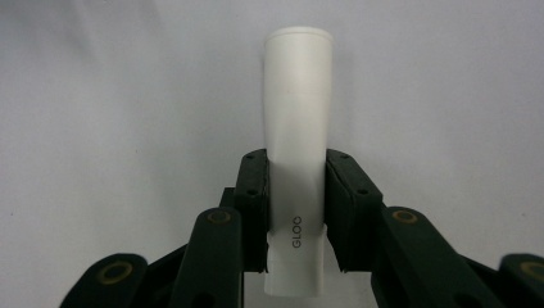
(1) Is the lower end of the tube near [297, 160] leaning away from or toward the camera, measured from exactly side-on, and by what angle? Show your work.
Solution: Ends: lower [294, 296]; upper [299, 27]
Axis, upper to lower (right, down, forward): [-0.02, 1.00, 0.03]
Result: 4 degrees away
